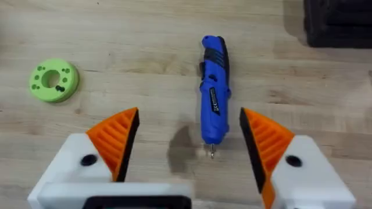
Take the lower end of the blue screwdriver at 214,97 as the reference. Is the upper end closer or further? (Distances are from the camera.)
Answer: further
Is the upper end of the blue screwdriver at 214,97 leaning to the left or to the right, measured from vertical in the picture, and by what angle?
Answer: right by 1 degree
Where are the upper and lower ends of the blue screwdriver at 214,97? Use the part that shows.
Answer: 215,35 and 213,158
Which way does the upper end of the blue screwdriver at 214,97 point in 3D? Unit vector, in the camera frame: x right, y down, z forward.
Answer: (0.05, -0.97, 0.25)
